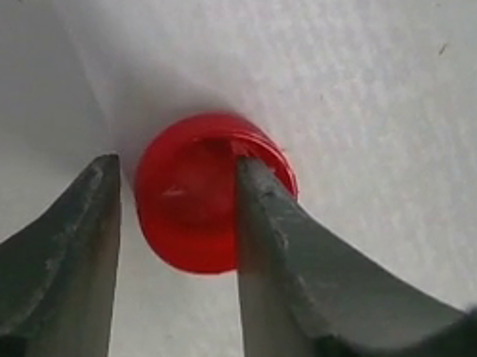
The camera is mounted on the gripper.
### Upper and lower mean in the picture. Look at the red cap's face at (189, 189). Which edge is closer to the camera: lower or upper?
Upper.

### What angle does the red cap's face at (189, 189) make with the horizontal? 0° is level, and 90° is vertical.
4°.

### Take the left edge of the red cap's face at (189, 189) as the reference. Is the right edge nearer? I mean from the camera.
No.

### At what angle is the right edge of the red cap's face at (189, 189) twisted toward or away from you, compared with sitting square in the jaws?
Away by 14°.

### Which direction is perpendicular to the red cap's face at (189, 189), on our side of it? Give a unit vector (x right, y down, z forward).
(0.31, 0.39, -0.87)

